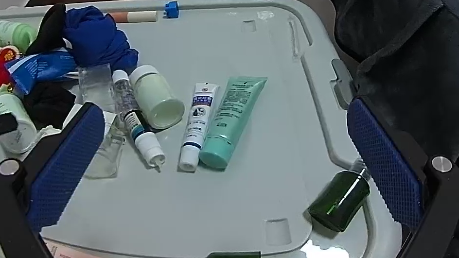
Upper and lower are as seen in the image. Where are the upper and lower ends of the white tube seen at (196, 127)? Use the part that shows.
(207, 82) and (185, 171)
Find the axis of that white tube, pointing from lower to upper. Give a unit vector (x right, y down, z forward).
[0.10, -0.75, 0.65]
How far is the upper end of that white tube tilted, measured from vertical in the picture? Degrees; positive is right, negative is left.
14
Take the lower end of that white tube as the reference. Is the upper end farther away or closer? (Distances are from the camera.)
farther away
